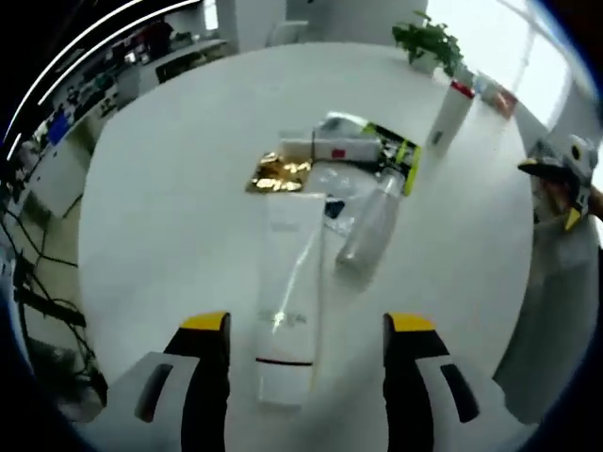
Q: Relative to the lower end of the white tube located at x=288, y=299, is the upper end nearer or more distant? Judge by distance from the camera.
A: More distant
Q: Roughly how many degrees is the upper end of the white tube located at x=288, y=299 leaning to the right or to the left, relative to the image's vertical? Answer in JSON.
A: {"direction": "right", "degrees": 3}
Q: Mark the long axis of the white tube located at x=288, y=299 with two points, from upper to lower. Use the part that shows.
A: x=295, y=192 and x=283, y=404
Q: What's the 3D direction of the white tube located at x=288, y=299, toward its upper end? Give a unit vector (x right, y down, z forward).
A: [0.03, -0.78, 0.62]
